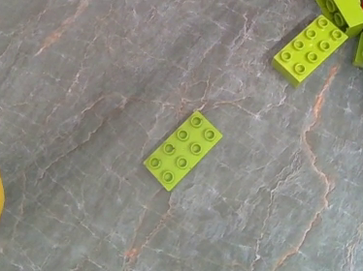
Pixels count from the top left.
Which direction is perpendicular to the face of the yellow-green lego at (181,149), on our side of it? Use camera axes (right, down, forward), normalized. x=-0.06, y=-0.17, z=-0.98
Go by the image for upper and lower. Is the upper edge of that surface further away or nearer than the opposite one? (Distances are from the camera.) Further away.
